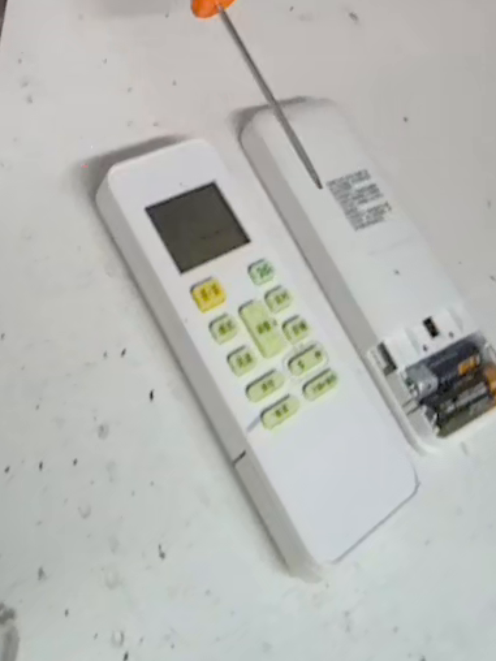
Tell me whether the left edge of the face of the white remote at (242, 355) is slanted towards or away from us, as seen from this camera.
Towards
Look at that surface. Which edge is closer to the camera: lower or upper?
The lower edge
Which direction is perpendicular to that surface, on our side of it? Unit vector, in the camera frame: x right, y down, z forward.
[0.50, -0.44, -0.74]
